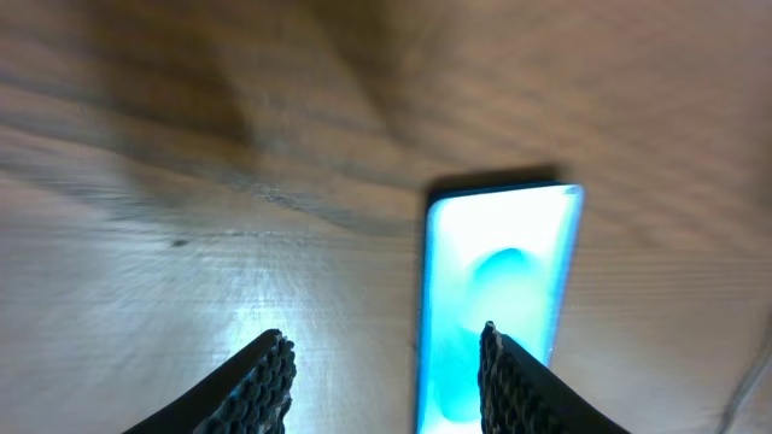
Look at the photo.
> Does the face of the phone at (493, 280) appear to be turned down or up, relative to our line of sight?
Down.
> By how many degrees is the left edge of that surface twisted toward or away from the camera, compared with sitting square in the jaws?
21° toward.
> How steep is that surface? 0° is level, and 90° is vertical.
2°.
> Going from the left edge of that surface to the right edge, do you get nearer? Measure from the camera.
Nope.
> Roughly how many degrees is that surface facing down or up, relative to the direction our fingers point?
5° up.
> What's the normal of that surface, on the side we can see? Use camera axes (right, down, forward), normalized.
(0.35, 0.33, -0.88)
